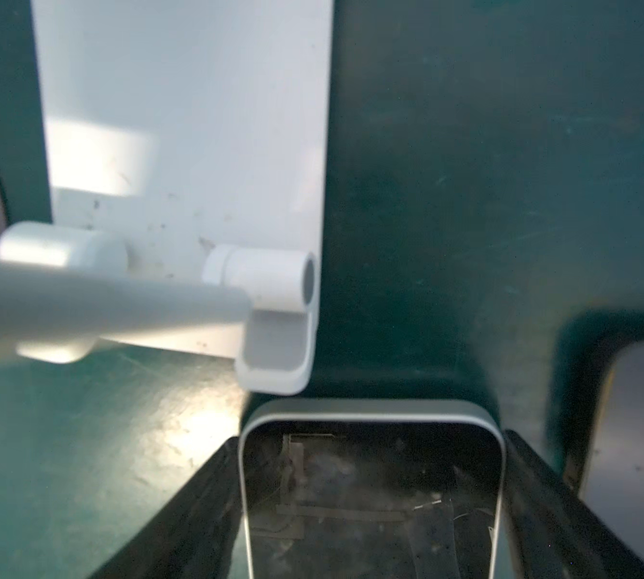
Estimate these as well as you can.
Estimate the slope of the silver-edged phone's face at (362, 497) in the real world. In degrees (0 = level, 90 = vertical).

1 deg

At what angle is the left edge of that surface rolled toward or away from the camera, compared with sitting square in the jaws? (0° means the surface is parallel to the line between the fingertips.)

0 deg

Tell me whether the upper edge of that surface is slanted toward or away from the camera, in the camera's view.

toward

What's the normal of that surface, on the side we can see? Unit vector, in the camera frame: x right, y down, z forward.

[-0.11, 0.26, -0.96]

